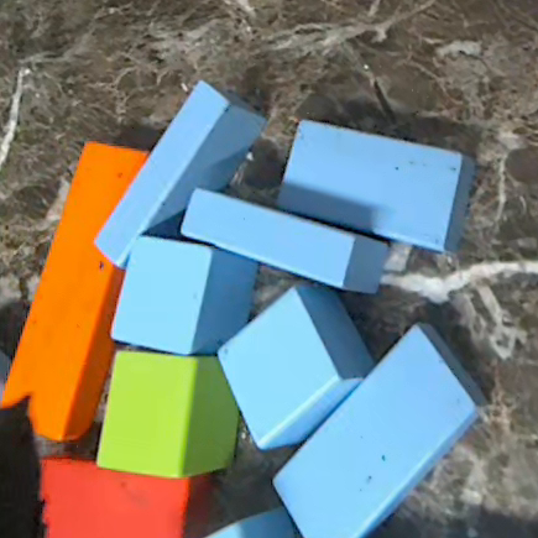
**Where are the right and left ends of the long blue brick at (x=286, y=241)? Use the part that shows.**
(x=383, y=274) and (x=187, y=207)

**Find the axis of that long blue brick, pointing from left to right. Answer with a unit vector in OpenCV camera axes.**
(0.84, 0.29, -0.46)

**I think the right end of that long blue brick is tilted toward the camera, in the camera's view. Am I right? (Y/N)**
Y

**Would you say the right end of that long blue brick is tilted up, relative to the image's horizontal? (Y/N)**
N

